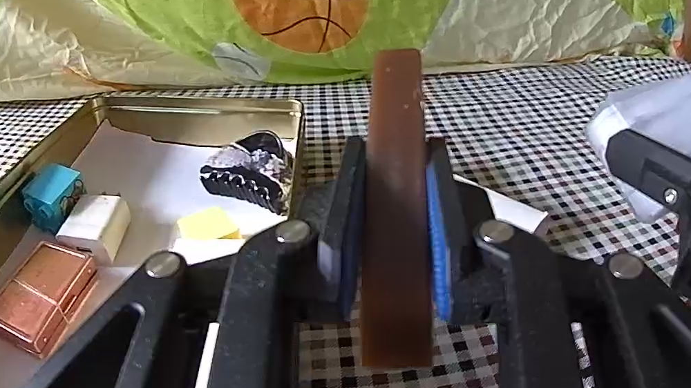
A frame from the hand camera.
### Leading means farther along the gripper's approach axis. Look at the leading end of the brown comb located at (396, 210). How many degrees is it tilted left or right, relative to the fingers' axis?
right by 1 degree

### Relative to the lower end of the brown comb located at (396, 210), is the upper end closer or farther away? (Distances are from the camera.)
farther away

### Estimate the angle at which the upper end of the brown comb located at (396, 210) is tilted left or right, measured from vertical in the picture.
right by 1 degree

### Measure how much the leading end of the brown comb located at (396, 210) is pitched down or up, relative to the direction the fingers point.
up by 29 degrees

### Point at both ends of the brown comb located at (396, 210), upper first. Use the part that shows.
(398, 50) and (394, 368)

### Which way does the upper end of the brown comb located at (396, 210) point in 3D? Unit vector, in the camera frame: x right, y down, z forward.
[0.08, -0.90, 0.42]

